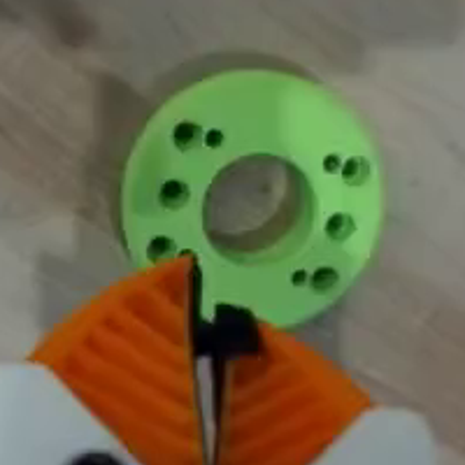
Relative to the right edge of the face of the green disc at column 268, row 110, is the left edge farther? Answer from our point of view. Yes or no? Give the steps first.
Normal (right, down, forward): (0.17, 0.26, -0.95)
Result: no
